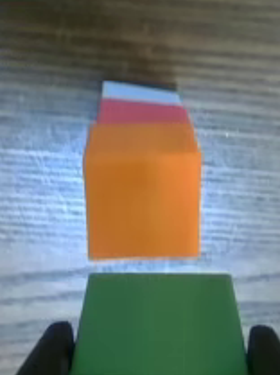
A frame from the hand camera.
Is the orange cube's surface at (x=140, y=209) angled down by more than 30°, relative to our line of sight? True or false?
false
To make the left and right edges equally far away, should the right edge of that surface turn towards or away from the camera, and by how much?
0°
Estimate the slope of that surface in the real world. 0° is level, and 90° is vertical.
5°
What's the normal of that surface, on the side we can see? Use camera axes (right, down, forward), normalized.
(-0.01, 0.29, -0.96)
